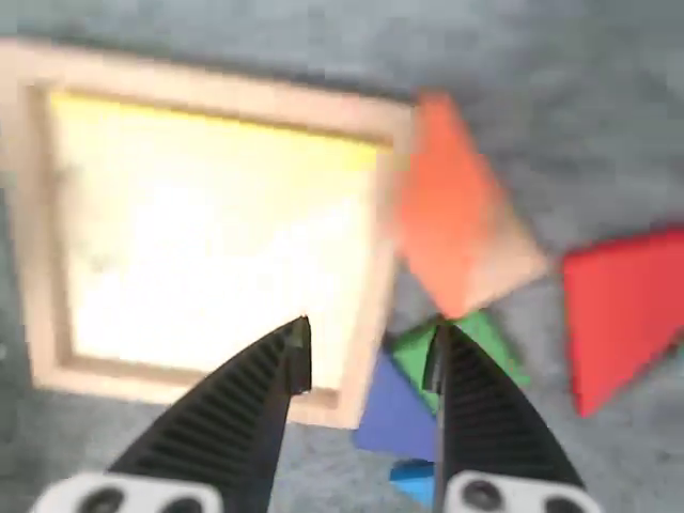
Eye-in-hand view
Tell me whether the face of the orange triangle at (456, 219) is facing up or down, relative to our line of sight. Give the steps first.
Normal (right, down, forward): x=-0.02, y=0.40, z=-0.92
Result: Down
